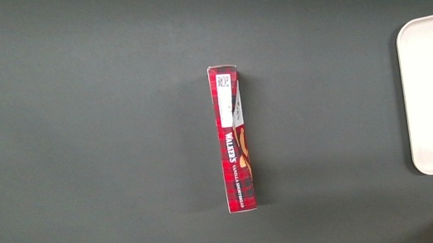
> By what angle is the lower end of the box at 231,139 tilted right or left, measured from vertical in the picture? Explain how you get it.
Ends: lower 243,211; upper 220,65
Result: 9° right
